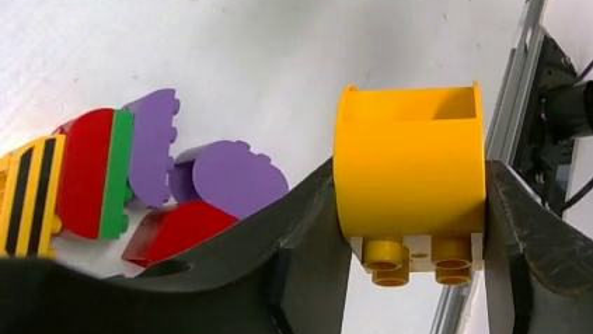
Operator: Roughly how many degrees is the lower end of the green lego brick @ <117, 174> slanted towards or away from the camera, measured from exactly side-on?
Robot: 5 deg towards.
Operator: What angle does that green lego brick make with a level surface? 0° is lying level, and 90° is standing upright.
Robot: 1 deg.
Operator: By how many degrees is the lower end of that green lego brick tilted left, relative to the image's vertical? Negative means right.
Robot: 6
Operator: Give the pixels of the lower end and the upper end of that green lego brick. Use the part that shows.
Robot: <110, 239> and <125, 111>
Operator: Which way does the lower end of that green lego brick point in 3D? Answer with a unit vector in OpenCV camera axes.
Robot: [-0.03, 0.99, -0.12]
